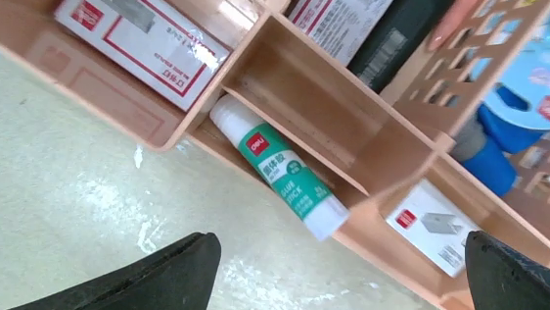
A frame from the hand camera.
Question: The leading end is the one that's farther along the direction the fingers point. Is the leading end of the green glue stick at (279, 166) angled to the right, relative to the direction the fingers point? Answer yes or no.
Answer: no

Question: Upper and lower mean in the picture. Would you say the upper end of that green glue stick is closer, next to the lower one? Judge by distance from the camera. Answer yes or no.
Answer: no

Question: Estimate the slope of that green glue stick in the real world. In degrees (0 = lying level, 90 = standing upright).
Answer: 26 degrees

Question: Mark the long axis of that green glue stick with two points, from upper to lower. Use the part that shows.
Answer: (220, 98) and (335, 230)

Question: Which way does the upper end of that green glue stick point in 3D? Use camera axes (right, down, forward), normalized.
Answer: (-0.63, -0.72, 0.30)

